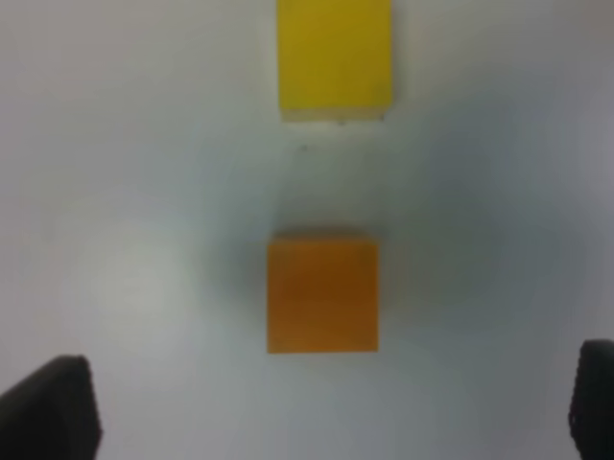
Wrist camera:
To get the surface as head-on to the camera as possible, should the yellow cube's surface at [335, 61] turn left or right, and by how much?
turn it left by 5 degrees
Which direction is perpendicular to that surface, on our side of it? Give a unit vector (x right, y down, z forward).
x=0.03, y=0.00, z=-1.00
